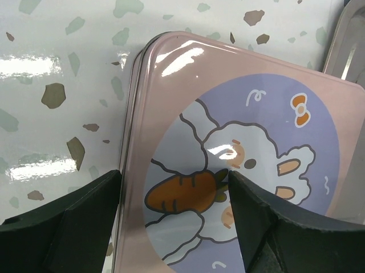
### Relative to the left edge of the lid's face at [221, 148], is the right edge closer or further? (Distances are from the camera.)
further

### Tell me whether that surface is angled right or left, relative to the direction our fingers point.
right

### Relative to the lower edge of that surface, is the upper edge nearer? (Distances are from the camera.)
yes

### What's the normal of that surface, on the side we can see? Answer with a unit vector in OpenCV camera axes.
x=0.32, y=0.26, z=-0.91

